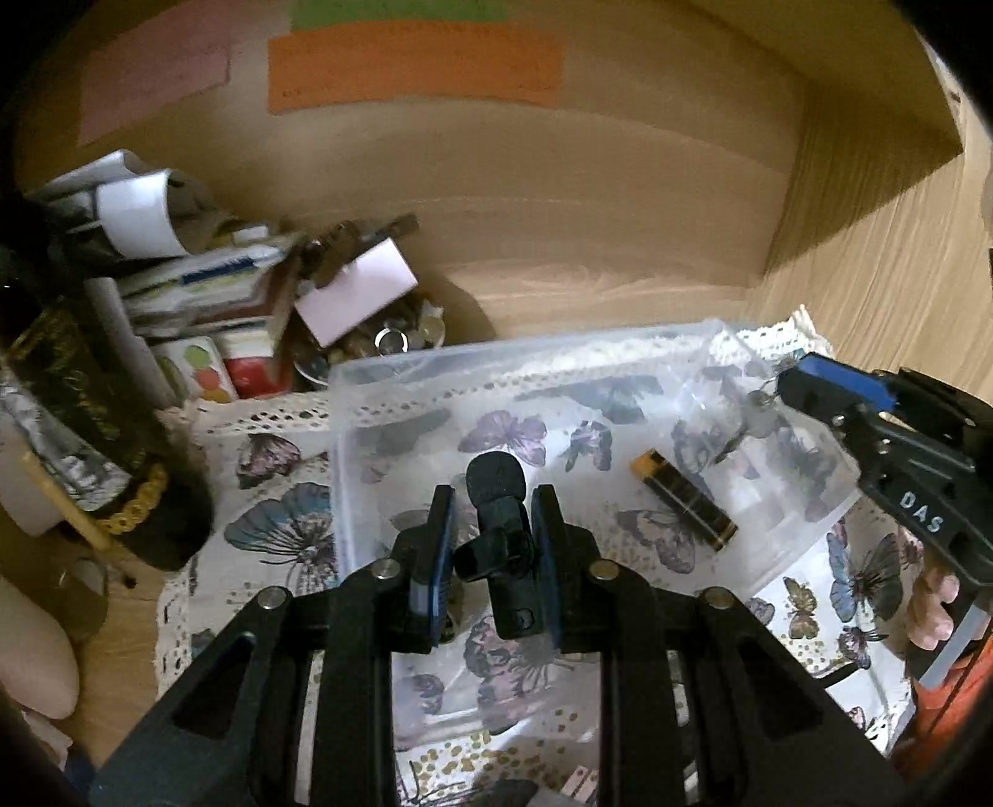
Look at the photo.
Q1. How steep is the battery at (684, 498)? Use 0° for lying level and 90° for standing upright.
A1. 0 degrees

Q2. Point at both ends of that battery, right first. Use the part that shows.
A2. (729, 541) and (637, 456)

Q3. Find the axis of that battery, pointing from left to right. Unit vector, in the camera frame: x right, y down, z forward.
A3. x=0.59, y=0.59, z=-0.55

